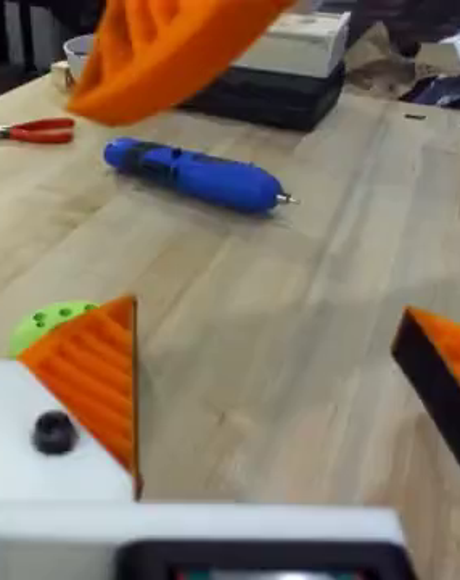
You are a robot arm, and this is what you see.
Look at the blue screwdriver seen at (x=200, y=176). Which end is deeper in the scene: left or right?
Left
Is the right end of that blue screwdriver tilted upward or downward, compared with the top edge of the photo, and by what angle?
16° down
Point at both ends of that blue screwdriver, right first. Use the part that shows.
(x=297, y=203) and (x=105, y=149)
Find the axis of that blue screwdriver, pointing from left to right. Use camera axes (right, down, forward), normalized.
x=0.86, y=0.34, z=-0.38
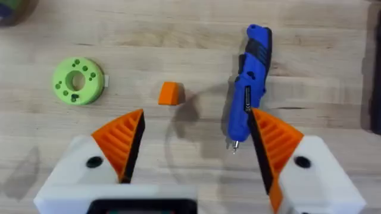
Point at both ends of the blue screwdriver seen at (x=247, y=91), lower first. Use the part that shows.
(x=231, y=152) and (x=265, y=26)
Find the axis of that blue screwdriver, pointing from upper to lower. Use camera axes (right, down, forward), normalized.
x=-0.27, y=0.96, z=-0.03
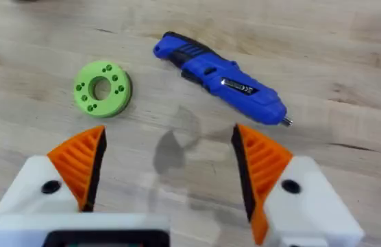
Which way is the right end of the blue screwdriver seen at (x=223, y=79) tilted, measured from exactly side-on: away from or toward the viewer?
Toward
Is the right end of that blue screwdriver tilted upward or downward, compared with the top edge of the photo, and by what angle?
35° down
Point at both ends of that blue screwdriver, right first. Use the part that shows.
(x=289, y=125) and (x=161, y=36)
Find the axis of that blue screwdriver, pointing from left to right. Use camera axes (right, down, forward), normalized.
x=0.78, y=0.61, z=-0.14
